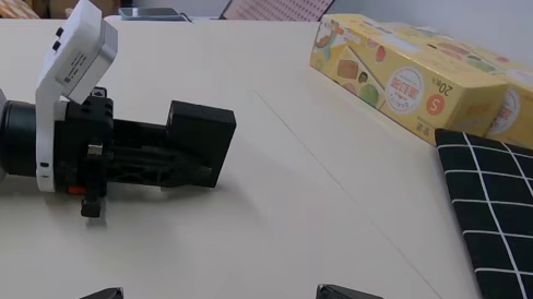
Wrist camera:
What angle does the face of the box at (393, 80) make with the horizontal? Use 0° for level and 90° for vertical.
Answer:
89 degrees
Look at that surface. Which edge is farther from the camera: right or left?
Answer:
left
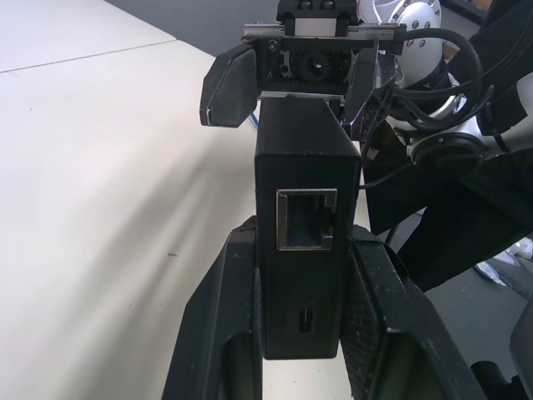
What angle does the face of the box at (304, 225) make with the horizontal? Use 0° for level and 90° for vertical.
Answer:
74 degrees
